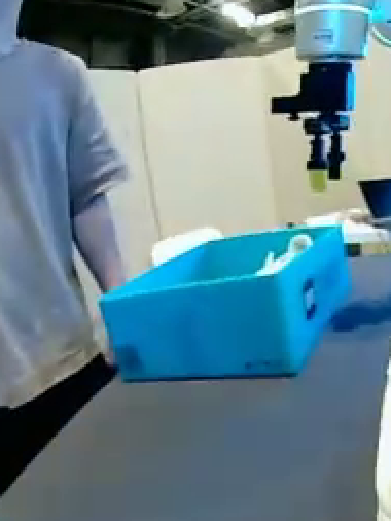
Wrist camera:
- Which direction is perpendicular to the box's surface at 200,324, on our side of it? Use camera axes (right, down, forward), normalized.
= [-0.47, 0.28, -0.84]
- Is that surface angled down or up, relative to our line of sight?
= Down
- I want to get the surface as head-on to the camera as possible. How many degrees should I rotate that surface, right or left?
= Turn it right by 30 degrees
